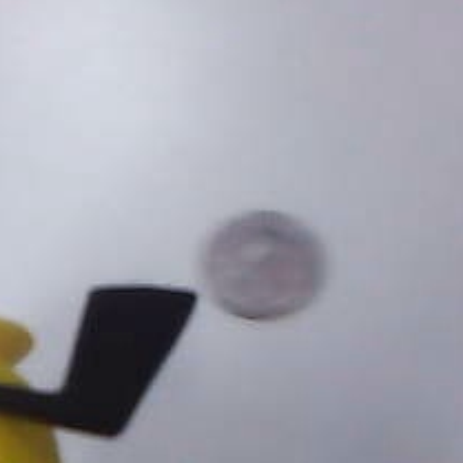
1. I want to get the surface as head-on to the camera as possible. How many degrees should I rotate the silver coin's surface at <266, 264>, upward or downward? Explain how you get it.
Normal (right, down, forward): x=-0.13, y=-0.49, z=-0.86
Result: turn it 28 deg downward
